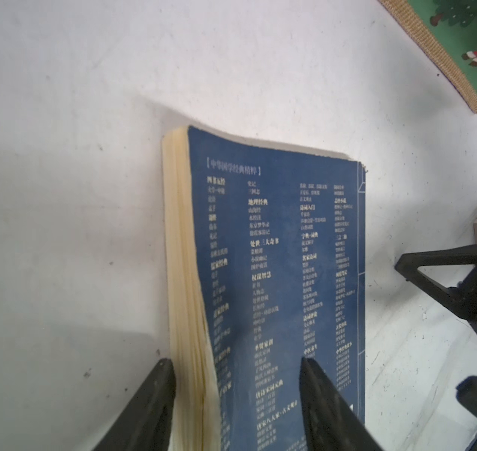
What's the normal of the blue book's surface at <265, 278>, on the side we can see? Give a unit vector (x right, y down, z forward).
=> [0.63, 0.03, -0.78]
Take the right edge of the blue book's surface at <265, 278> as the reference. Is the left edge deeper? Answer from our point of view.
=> no
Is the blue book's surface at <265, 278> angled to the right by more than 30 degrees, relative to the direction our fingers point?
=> yes
